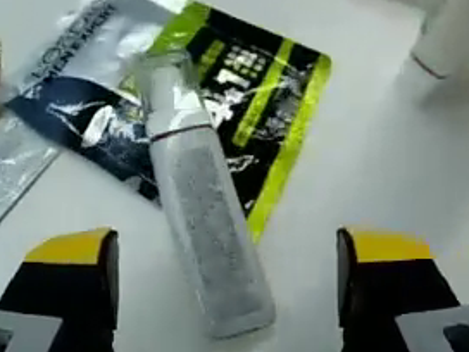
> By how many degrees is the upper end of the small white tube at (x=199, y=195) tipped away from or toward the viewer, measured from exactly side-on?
away by 18°
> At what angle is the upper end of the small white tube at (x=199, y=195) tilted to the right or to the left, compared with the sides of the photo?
left by 16°
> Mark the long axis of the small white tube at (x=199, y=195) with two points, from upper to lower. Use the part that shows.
(x=161, y=53) and (x=241, y=333)
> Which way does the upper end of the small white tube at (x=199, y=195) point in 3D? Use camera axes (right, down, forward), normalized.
x=-0.30, y=-0.91, z=0.29
